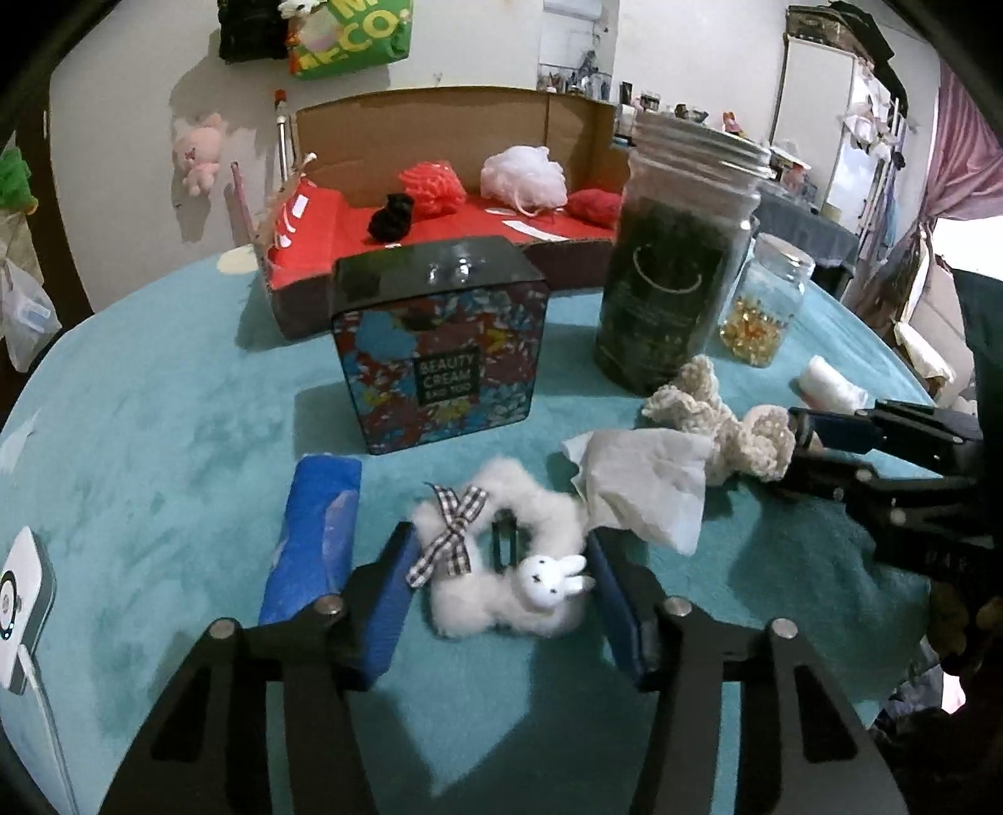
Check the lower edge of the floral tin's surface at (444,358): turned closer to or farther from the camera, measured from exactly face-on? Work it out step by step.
Normal (right, down, forward): (0.34, 0.69, -0.64)
Result: farther from the camera
